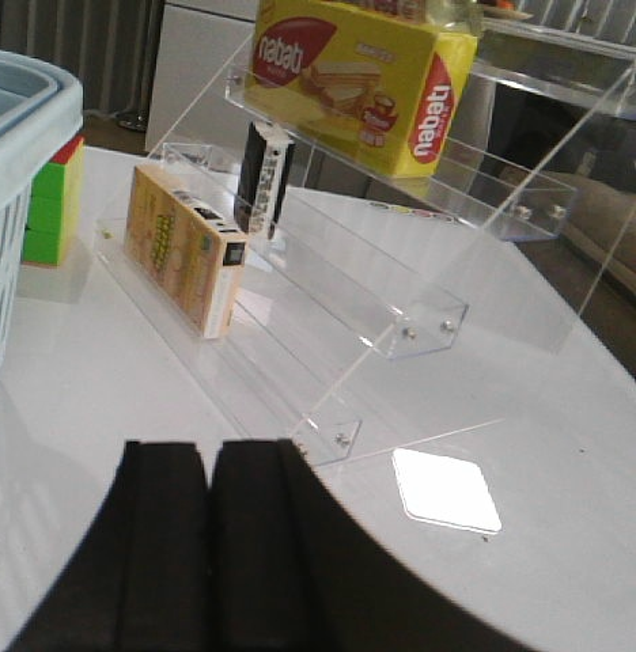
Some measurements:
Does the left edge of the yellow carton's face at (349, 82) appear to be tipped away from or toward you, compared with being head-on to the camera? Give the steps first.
Normal (right, down, forward): x=-0.77, y=0.14, z=-0.63
Result: away
